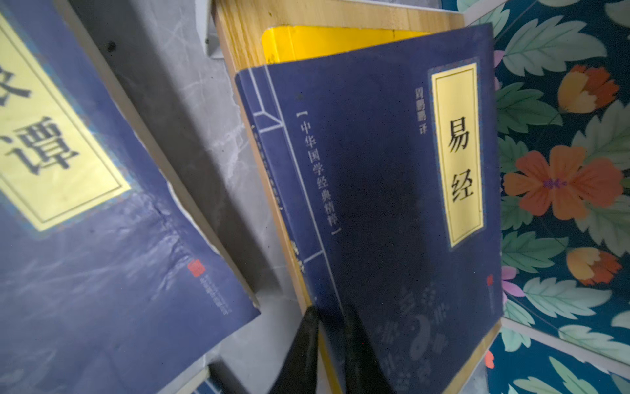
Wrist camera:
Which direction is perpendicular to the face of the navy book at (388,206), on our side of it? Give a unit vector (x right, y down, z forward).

[0.41, 0.09, -0.91]

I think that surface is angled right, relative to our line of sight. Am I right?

Yes

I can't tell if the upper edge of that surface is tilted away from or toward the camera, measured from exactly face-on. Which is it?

Toward the camera

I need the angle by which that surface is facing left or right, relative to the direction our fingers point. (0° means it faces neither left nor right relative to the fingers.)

Right by 29°

